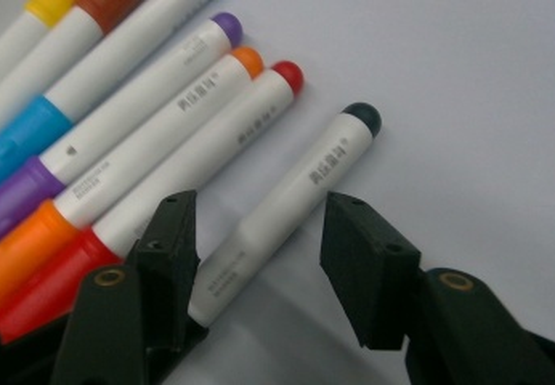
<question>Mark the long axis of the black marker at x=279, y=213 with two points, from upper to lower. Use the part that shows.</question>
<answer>x=371, y=106 and x=190, y=316</answer>
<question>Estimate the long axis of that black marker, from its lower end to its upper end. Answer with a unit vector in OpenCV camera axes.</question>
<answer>x=0.64, y=-0.74, z=0.22</answer>
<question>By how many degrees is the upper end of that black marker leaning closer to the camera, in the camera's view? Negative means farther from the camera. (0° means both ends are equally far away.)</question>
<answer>-12</answer>
